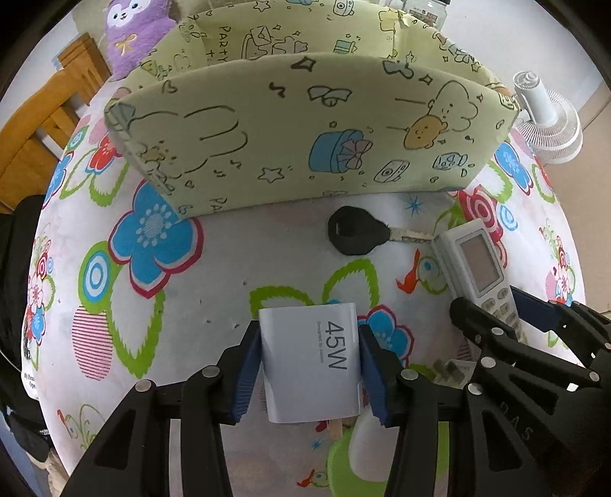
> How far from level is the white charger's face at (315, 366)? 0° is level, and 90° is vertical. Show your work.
Normal (right, down, forward): [-0.02, -0.26, -0.97]
Up: [0.04, -0.32, -0.95]
Result: 5 degrees
